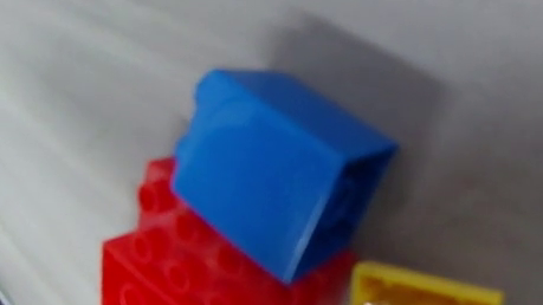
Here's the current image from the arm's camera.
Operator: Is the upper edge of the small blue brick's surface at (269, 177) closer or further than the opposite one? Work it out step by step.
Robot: Normal (right, down, forward): [-0.56, 0.11, -0.82]
Result: Closer.
